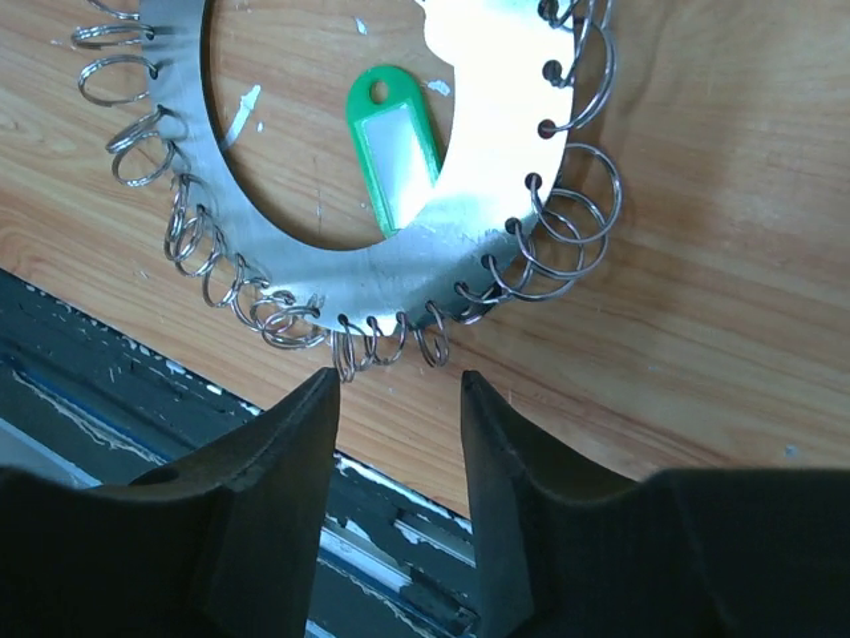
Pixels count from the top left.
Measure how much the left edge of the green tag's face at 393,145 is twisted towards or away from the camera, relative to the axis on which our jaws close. 26 deg away from the camera
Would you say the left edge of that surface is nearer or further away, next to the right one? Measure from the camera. further away
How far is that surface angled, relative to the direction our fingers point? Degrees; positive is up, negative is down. 28
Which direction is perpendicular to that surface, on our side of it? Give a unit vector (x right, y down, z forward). (-0.42, 0.34, -0.84)
